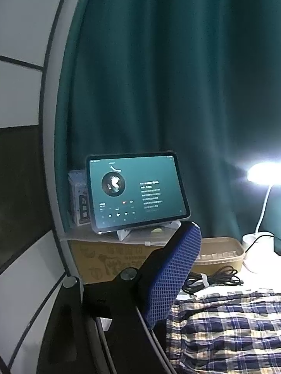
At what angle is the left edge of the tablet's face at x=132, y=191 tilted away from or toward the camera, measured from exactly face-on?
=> Toward the camera by 6 degrees.
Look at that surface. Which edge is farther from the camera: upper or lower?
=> The upper edge.
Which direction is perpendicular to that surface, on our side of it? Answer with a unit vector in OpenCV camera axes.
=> x=0.13, y=-0.34, z=-0.93
